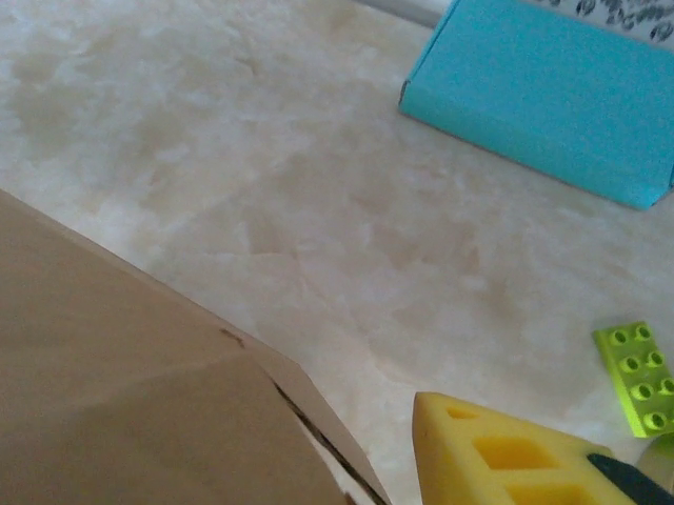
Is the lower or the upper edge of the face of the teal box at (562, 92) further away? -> upper
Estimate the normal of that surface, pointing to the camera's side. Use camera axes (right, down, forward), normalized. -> x=0.01, y=-0.40, z=-0.92
